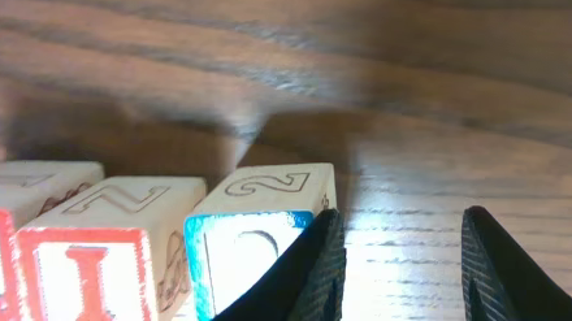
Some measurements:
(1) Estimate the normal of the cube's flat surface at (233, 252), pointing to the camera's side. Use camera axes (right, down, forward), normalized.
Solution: (-0.23, 0.33, -0.91)
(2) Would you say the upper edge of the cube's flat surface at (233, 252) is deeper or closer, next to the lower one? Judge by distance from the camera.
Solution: Closer
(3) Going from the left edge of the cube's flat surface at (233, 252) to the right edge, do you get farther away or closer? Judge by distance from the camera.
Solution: Closer
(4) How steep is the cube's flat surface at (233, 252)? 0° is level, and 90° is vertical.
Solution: 1 degree
